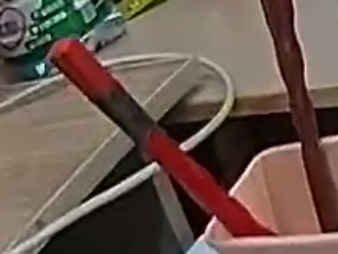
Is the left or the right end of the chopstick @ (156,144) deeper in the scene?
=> the right end
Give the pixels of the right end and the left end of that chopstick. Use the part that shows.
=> (261,243) and (56,43)
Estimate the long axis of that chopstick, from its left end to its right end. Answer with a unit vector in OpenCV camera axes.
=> [0.66, 0.62, 0.42]
